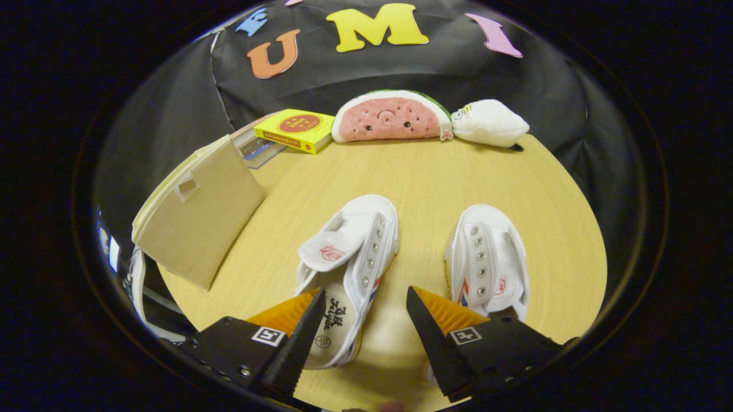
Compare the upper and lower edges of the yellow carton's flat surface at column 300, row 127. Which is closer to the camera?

lower

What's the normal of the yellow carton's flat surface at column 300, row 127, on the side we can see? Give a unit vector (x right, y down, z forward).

x=0.15, y=-0.49, z=-0.86

